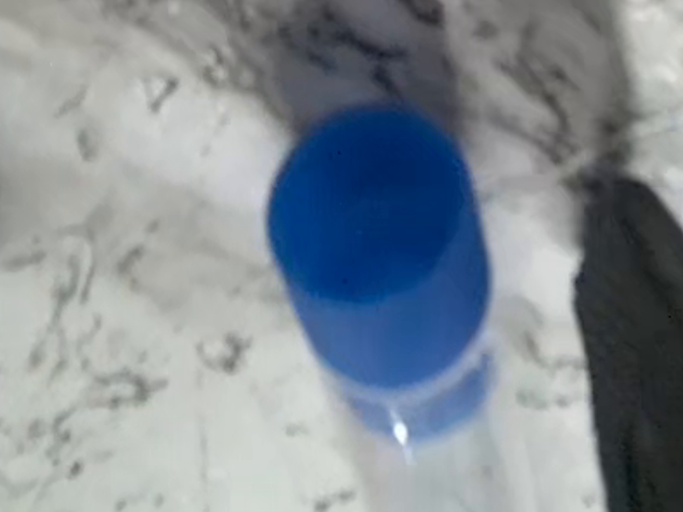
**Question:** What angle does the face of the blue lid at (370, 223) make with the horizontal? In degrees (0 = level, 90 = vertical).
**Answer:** 78°

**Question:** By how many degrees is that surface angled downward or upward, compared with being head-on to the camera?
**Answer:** Up by 24°

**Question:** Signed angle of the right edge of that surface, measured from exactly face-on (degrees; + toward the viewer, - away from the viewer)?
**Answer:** 5

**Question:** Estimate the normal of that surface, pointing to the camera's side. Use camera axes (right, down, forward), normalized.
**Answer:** [-0.10, -0.39, -0.92]

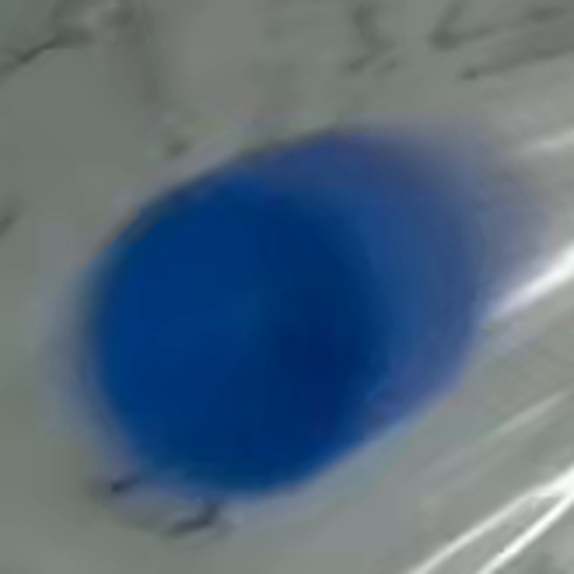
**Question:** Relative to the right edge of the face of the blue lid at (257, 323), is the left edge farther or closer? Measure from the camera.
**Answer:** Farther

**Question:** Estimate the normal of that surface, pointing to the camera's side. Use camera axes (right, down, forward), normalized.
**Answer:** [-0.38, 0.19, -0.90]

